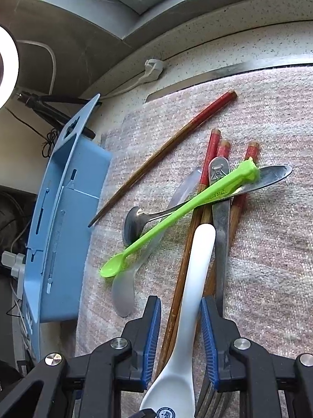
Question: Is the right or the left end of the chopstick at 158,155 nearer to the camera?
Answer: Right

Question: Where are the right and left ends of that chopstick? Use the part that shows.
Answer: 235,91 and 89,228

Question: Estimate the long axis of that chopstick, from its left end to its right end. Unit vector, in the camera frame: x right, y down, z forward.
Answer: (0.66, -0.55, -0.51)

